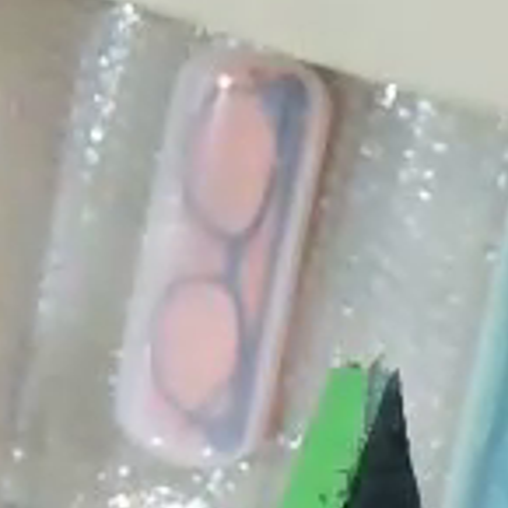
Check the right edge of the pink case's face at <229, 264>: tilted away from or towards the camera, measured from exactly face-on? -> towards the camera
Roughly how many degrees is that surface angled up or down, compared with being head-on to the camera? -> 4 deg down
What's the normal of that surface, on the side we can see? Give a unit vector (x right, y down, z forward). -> [-0.41, 0.05, -0.91]
